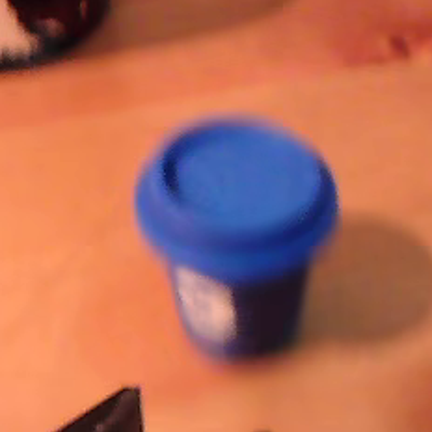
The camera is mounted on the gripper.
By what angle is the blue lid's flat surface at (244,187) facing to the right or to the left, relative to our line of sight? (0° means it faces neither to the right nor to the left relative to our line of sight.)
0 degrees
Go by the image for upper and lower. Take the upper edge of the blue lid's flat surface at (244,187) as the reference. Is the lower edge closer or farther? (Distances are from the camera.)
closer
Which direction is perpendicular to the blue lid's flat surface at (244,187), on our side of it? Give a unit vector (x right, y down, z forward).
x=-0.02, y=-0.68, z=-0.73
